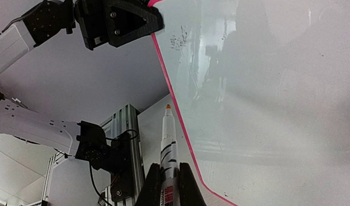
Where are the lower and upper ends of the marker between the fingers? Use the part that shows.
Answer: column 168, row 205 and column 169, row 104
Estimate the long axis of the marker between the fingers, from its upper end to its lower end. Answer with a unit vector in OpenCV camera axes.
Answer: x=0.02, y=0.57, z=-0.82
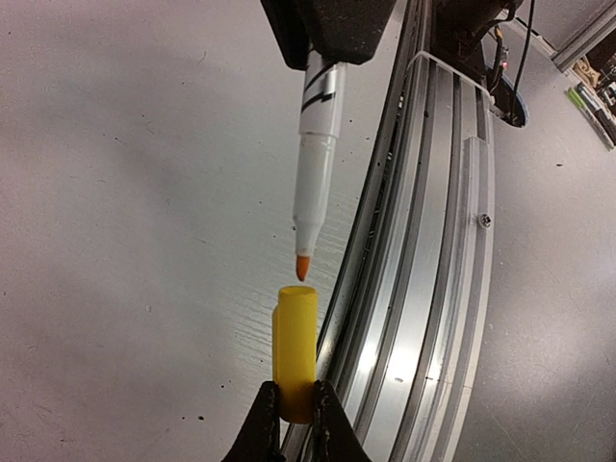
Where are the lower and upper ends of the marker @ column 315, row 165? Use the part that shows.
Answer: column 302, row 280 and column 327, row 50
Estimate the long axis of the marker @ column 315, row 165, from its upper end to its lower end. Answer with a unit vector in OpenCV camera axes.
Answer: x=-0.11, y=0.97, z=0.22
